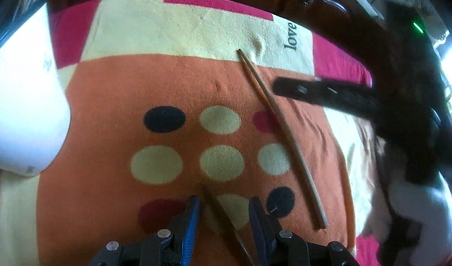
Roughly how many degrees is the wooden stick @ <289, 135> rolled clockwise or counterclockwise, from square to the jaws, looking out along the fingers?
CCW by 22°

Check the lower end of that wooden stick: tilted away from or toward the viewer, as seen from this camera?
toward

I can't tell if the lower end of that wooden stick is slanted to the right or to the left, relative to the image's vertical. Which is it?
right

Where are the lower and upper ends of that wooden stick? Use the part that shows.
<324, 228> and <239, 48>

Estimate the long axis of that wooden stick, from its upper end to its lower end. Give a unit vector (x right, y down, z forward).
[0.33, 0.87, -0.37]

